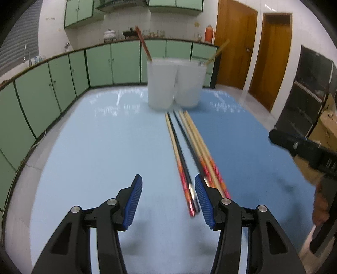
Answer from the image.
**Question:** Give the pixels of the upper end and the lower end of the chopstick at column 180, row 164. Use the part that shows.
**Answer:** column 166, row 112 and column 193, row 216

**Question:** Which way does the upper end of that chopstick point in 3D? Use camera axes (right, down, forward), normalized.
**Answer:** (-0.15, -0.65, 0.75)

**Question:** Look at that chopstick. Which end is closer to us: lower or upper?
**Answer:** The lower end.

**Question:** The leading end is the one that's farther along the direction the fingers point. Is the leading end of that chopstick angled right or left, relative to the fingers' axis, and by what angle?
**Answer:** 9 degrees left.

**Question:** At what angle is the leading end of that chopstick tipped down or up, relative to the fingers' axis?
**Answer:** 28 degrees up.

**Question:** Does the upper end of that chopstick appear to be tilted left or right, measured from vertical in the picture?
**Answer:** Left.

